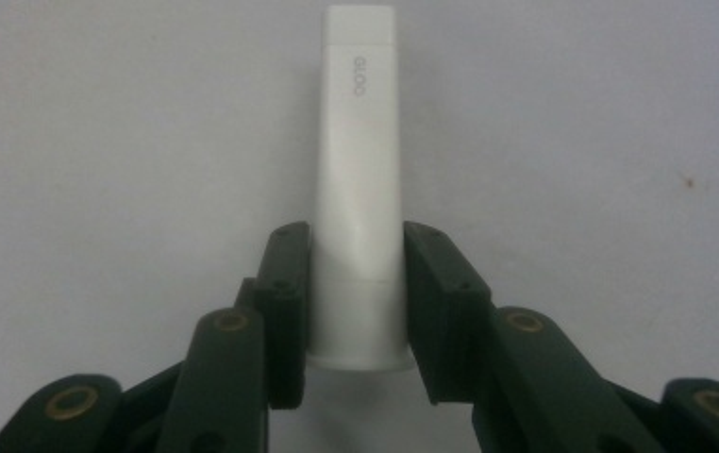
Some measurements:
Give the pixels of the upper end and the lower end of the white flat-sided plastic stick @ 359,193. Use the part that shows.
361,5 and 357,369
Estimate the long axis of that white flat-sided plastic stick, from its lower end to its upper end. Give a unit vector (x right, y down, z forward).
(0.01, -0.98, 0.19)
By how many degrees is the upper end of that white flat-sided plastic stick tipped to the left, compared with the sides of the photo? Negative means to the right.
-1
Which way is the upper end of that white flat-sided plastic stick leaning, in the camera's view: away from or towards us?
away
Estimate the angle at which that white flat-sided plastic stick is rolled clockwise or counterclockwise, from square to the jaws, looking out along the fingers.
2 degrees CW
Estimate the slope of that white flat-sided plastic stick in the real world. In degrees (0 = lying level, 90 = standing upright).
2 degrees
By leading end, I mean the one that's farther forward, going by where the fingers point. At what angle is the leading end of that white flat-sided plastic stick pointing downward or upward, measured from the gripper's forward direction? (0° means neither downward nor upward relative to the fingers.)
61 degrees up
